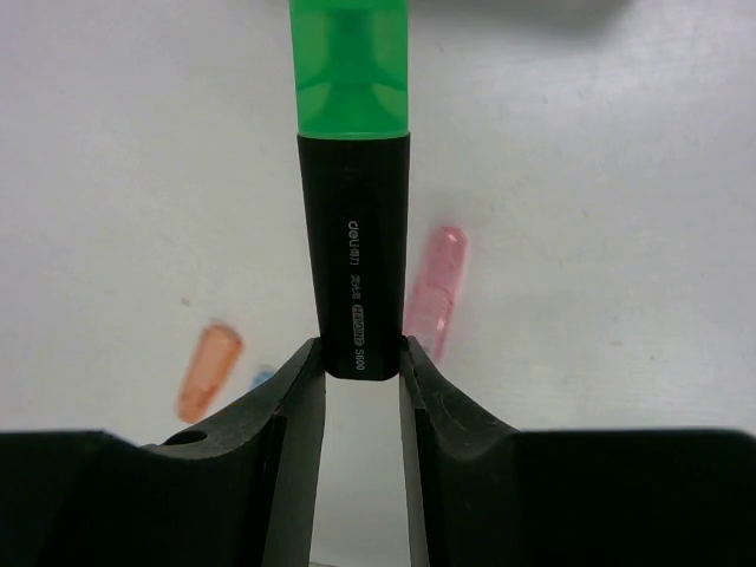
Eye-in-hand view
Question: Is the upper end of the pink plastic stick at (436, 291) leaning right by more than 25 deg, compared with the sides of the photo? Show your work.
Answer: Ends: upper (452, 226); lower (419, 357)
Result: No.

